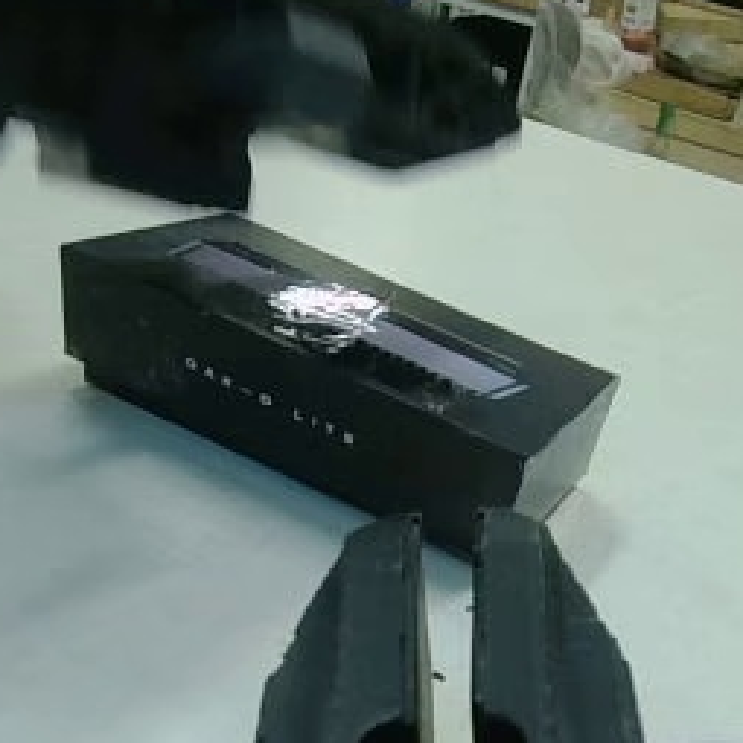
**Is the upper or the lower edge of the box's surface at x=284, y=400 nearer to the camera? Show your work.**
Normal (right, down, forward): [-0.50, 0.18, -0.85]
Result: Upper.

